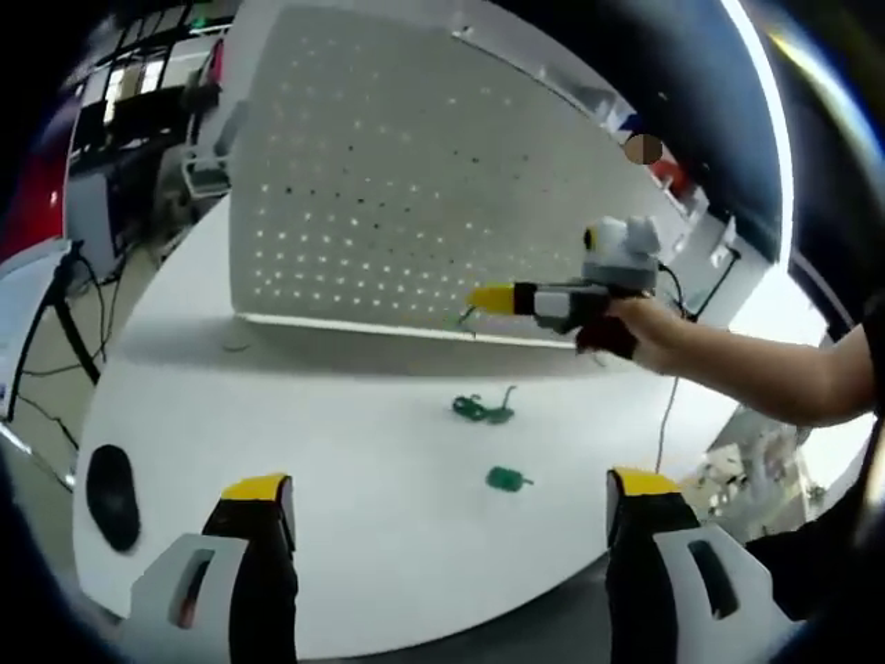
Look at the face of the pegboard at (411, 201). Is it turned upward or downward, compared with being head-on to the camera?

Downward.

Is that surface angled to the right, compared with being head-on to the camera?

Yes.

